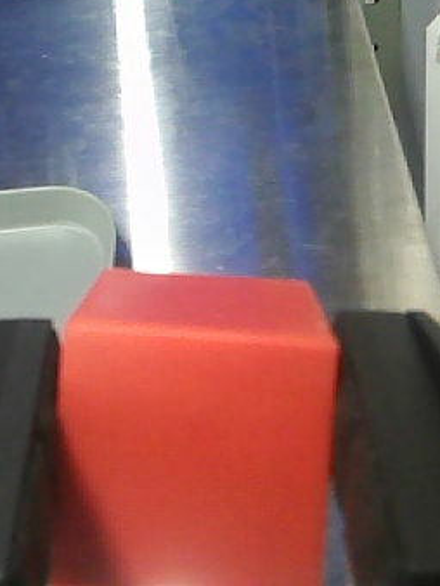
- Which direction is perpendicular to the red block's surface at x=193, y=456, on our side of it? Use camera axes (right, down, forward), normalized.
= x=0.04, y=0.29, z=-0.96
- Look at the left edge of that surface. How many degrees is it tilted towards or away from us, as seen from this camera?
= 1 degree towards us.
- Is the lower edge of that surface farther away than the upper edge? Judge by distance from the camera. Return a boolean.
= True
